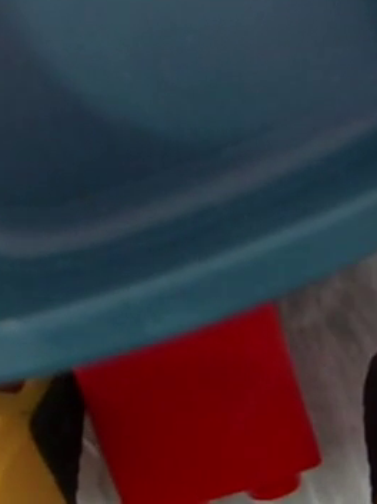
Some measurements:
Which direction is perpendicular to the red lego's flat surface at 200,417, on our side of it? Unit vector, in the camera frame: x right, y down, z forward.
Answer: (0.02, 0.01, -1.00)
